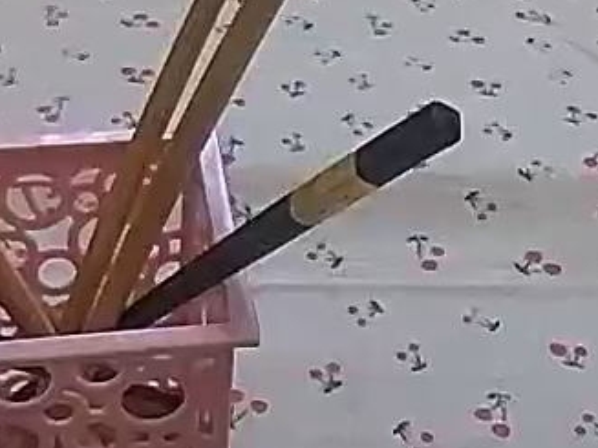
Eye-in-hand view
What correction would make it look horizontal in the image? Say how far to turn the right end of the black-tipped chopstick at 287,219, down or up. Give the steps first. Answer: Ends: right 458,115; left 120,327
Result: Turn it 32° down
